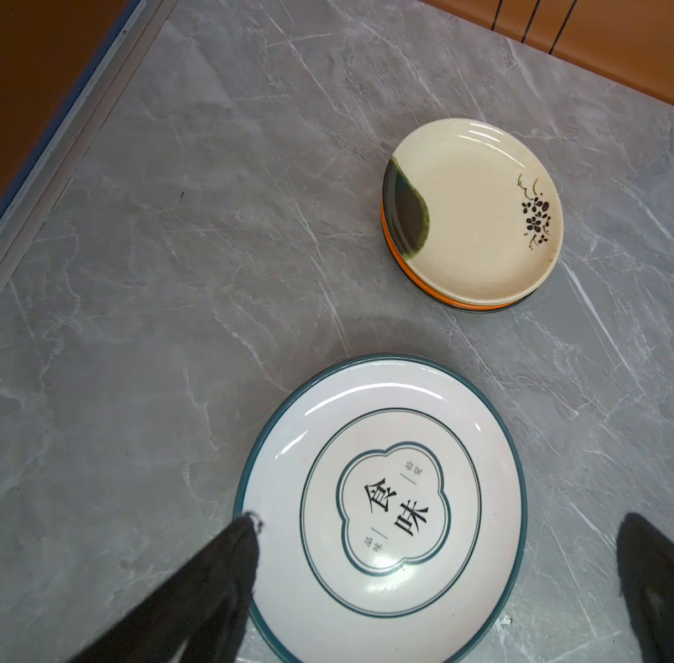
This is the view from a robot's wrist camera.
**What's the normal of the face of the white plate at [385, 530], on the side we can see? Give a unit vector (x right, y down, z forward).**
(-0.06, -0.24, -0.97)

